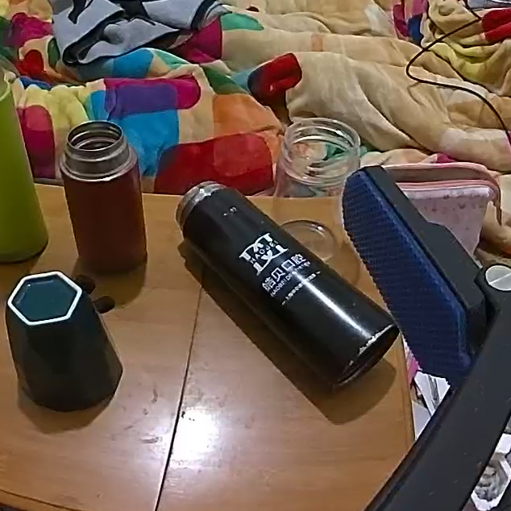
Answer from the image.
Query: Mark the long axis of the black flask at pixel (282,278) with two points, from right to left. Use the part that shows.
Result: (374,364) and (190,188)
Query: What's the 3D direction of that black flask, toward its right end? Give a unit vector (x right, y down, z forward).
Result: x=0.61, y=0.61, z=-0.50
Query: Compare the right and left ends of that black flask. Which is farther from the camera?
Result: left
